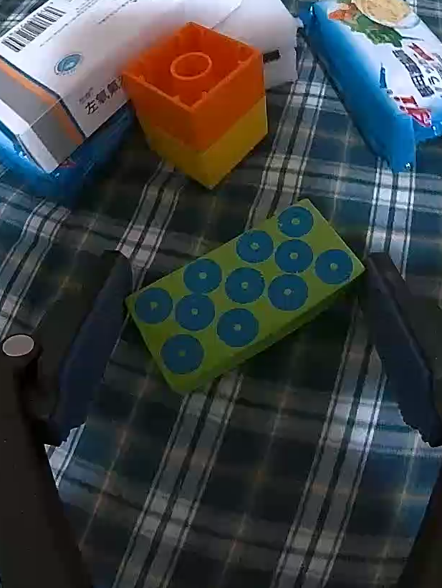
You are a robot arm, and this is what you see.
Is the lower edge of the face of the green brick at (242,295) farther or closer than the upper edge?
closer
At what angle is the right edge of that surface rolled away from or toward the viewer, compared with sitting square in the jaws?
3° toward
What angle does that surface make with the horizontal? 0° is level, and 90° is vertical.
2°
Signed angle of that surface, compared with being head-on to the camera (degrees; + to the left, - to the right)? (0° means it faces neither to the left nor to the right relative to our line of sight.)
3
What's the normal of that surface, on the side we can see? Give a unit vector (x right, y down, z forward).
(-0.10, -0.32, -0.94)
